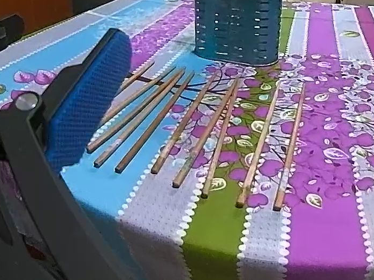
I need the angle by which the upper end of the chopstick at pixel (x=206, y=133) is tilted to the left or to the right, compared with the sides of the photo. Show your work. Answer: Ends: upper (x=238, y=78); lower (x=173, y=187)
Result: 31 degrees right
